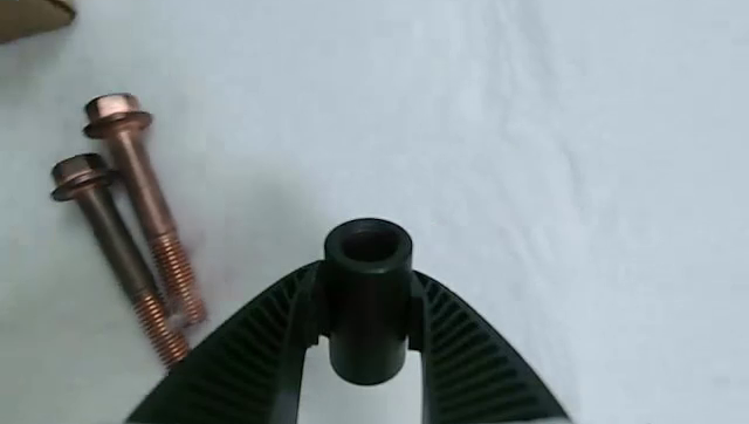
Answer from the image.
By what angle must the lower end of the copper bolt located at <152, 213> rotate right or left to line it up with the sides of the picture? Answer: turn it 22 degrees left
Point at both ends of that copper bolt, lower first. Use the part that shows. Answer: <196, 323> and <106, 95>
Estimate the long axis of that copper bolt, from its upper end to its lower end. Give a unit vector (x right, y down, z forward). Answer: [0.35, 0.94, 0.05]
